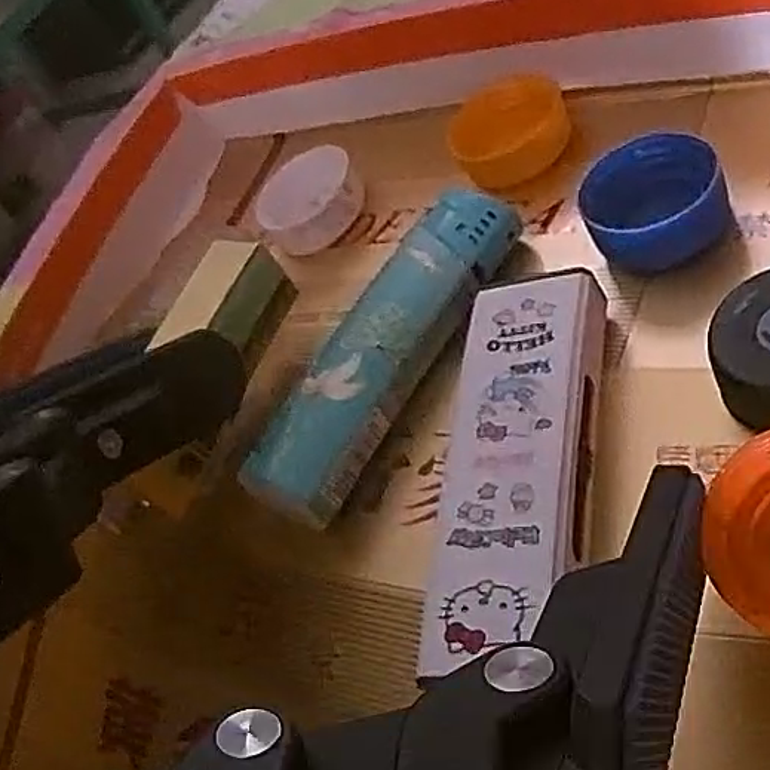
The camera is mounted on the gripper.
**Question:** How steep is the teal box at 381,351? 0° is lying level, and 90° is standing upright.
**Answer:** 5 degrees.

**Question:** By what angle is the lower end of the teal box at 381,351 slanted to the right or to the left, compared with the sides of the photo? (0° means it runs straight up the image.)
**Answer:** Left by 35 degrees.

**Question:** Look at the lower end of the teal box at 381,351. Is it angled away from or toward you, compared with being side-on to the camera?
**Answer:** Toward.

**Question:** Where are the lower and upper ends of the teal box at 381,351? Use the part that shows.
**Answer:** 273,511 and 497,195

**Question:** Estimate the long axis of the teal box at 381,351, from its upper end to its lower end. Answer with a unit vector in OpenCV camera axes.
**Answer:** x=-0.55, y=0.77, z=-0.32

